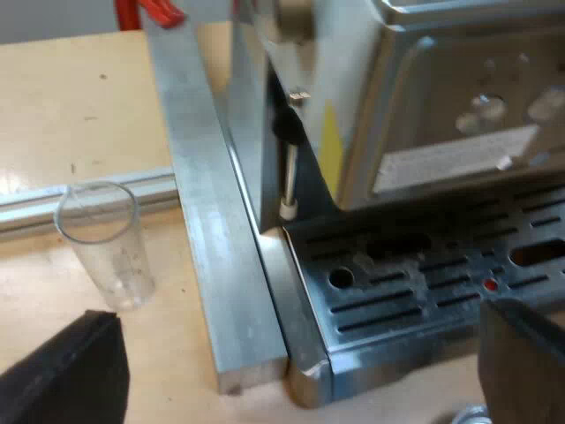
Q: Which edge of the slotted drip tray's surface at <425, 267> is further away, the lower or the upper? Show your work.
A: Normal (right, down, forward): [0.05, -0.59, -0.81]
Result: Upper
